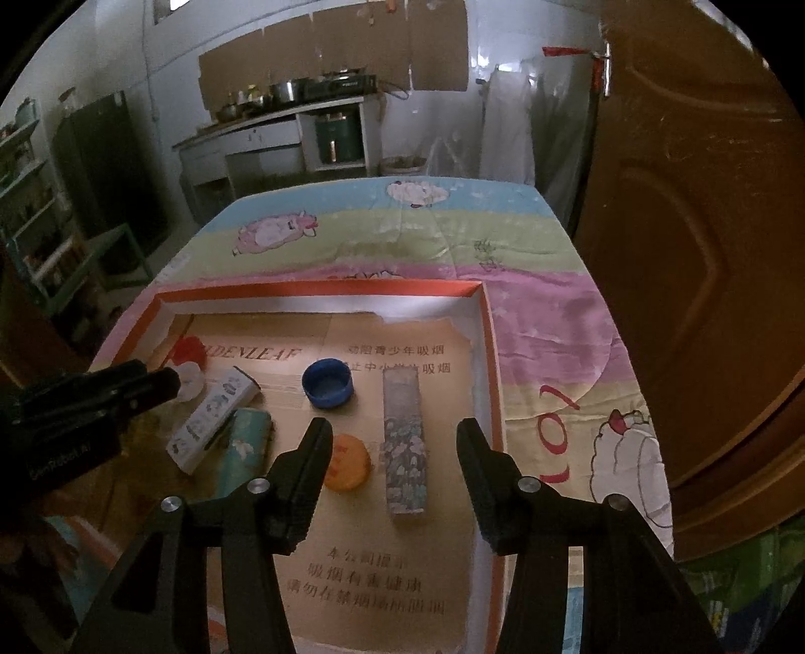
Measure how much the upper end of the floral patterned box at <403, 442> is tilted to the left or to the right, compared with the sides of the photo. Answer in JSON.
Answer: {"direction": "left", "degrees": 2}
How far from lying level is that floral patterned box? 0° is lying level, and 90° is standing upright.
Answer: 0°.
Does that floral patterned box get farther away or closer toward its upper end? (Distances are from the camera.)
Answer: Farther away.
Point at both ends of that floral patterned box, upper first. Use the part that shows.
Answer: <400, 366> and <406, 518>
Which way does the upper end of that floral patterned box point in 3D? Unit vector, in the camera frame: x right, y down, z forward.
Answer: (-0.03, -0.71, 0.70)
